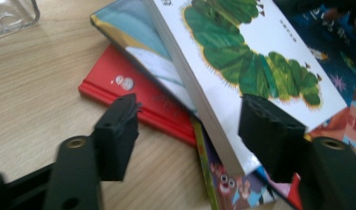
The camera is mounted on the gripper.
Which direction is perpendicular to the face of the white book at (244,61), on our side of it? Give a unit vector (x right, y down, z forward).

[0.33, -0.34, -0.88]

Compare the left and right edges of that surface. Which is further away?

The right edge

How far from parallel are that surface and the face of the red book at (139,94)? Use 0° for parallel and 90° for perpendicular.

1 degree

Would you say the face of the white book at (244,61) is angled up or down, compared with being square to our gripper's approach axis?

Up

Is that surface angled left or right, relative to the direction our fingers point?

Right

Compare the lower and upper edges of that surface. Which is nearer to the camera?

The lower edge

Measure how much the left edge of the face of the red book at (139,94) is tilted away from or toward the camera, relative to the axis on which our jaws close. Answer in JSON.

{"direction": "toward", "degrees": 17}

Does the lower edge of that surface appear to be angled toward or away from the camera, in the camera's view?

Toward

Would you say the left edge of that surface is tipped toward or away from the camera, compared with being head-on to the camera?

Toward

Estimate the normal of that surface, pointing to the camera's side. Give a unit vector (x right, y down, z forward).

[0.33, -0.32, -0.89]

